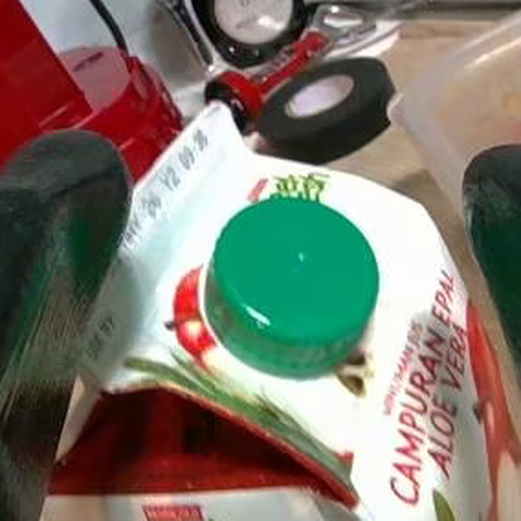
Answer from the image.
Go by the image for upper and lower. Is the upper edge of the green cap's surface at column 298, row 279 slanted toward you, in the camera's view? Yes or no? no
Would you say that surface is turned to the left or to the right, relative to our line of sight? to the right
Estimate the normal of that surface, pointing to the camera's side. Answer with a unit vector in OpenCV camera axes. (0.17, -0.56, -0.81)
